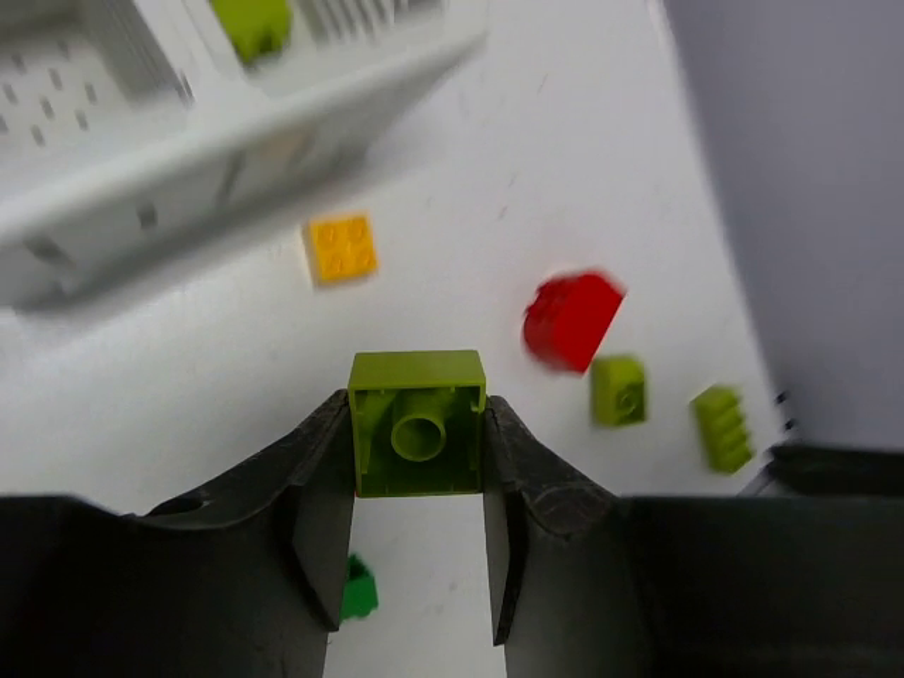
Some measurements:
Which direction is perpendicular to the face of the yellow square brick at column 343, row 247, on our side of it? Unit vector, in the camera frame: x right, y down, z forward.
x=0.44, y=0.04, z=-0.89

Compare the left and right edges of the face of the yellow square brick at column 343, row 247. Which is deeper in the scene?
right

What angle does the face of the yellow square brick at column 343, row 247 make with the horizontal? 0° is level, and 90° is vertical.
2°

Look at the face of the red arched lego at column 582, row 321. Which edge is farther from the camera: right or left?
right

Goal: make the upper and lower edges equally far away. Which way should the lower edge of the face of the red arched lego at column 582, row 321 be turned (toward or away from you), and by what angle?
turn it 1° away from me

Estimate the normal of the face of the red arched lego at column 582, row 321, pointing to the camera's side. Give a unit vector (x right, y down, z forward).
x=0.44, y=0.01, z=-0.90

